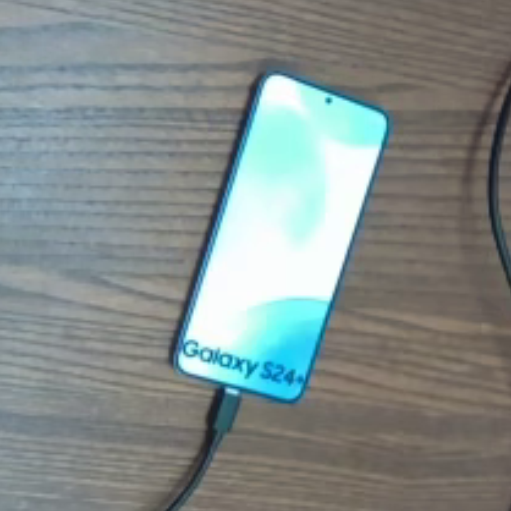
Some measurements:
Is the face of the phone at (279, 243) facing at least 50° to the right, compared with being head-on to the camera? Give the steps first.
Normal (right, down, forward): [0.44, 0.07, -0.89]
Result: no

